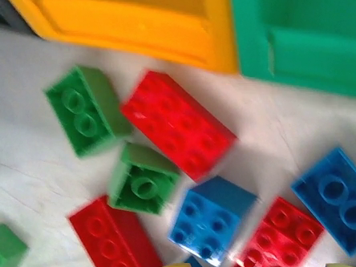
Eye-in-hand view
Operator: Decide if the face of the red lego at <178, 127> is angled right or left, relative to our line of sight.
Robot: Left.
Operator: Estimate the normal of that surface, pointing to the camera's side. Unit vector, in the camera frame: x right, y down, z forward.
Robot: (-0.46, 0.04, -0.89)
